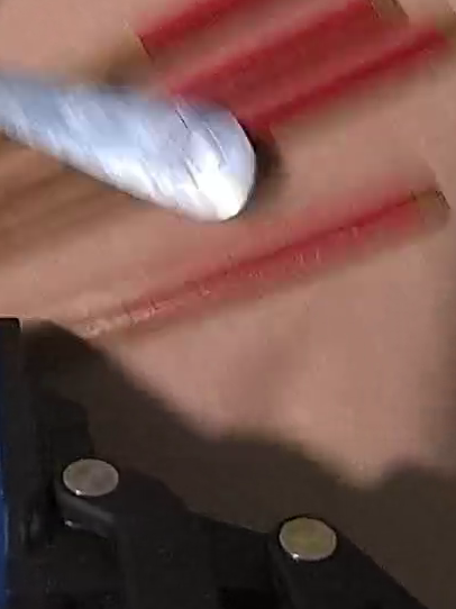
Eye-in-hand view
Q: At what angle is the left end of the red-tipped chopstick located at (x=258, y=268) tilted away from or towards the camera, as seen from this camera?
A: Away by 5 deg.
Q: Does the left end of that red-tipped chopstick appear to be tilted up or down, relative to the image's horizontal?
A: Down.
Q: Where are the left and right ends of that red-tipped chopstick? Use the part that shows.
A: (x=69, y=334) and (x=442, y=192)
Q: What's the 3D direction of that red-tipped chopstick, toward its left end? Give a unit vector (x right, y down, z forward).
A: [-0.94, 0.32, 0.13]
